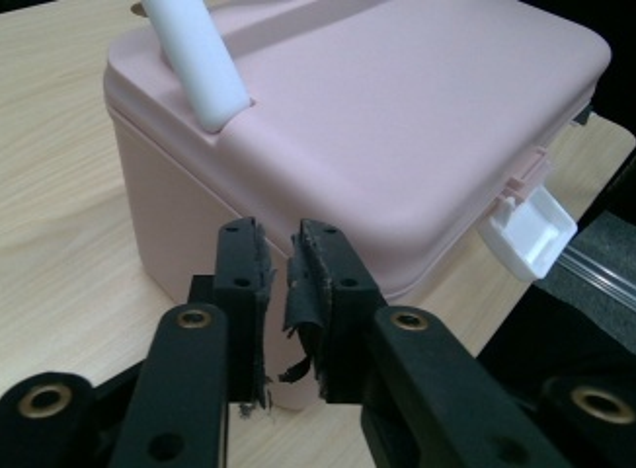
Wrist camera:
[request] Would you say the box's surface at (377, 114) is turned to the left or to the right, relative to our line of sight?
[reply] right
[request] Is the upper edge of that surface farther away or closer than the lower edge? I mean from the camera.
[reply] farther away
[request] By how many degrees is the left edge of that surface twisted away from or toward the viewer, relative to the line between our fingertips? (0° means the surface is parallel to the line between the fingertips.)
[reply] 5° toward
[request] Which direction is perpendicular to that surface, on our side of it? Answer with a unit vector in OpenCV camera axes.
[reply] x=0.24, y=-0.59, z=-0.77
